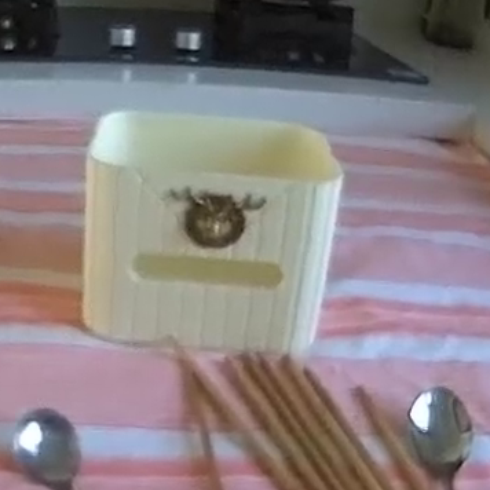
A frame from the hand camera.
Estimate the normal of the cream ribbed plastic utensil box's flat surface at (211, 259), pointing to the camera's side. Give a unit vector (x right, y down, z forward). (0.05, 0.42, -0.91)
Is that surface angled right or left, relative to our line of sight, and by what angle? 1° right
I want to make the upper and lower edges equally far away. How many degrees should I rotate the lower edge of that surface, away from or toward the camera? Turn it 26° toward the camera
